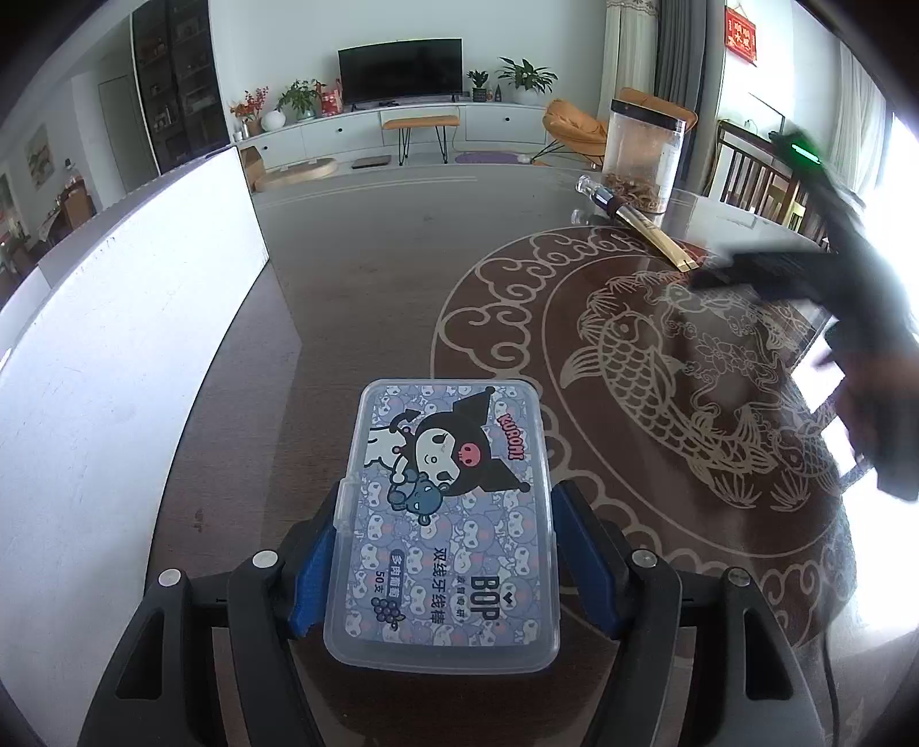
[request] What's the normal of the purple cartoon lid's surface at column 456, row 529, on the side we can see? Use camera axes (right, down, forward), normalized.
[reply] [0.00, -0.63, -0.77]
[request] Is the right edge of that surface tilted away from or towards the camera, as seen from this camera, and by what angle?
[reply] 0 degrees.
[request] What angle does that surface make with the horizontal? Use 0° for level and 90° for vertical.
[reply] 3 degrees.
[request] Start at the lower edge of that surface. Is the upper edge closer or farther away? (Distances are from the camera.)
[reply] Farther away.
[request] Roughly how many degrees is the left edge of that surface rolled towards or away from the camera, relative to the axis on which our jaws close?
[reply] Away by 2 degrees.
